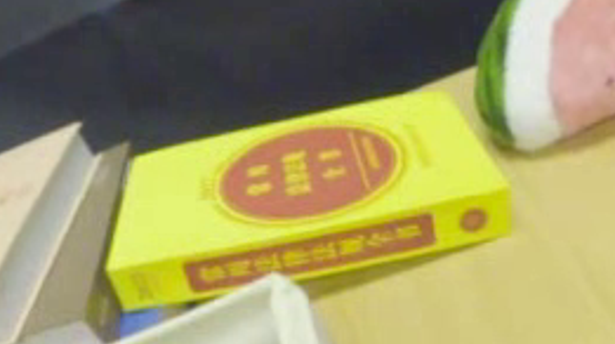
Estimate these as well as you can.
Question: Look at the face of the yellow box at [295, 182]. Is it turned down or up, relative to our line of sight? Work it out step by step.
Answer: Normal (right, down, forward): (-0.21, -0.83, -0.51)
Result: Up

